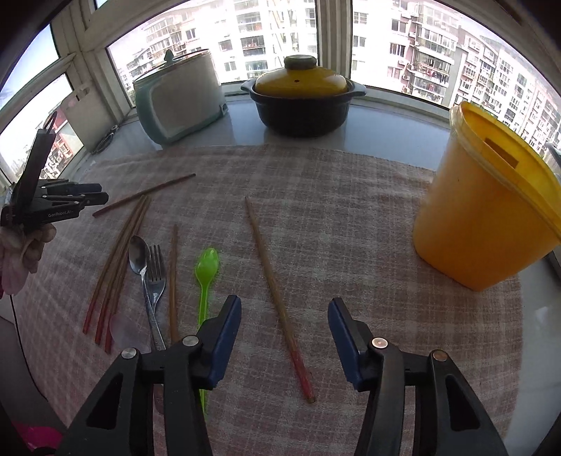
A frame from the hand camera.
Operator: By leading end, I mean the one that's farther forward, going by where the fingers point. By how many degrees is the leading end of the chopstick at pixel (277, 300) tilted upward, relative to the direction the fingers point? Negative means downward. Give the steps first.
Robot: Ends: upper (246, 196); lower (312, 402)
Axis, lower to upper (right, down, forward): (-0.29, -0.76, 0.58)
Fingers: (0.01, -0.18, 0.98)
Result: 42
